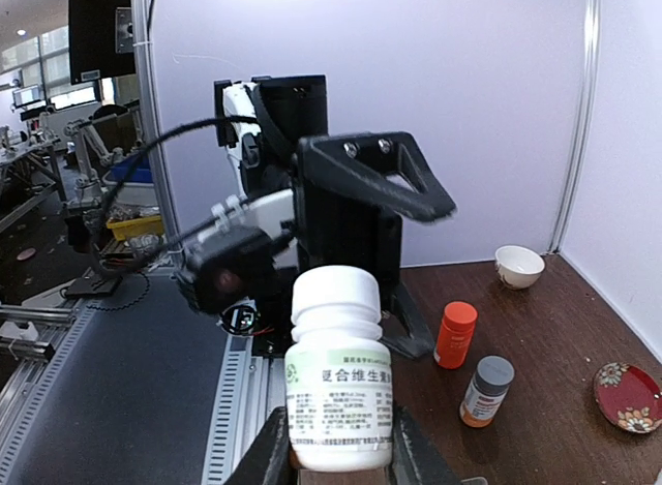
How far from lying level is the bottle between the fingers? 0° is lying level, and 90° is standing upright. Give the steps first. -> Ends: upper (335, 265); lower (343, 471)
Axis, lower to upper (right, down, forward): x=-0.03, y=-0.84, z=0.54
Up: x=-0.01, y=-0.86, z=-0.51
Result: 27 deg.
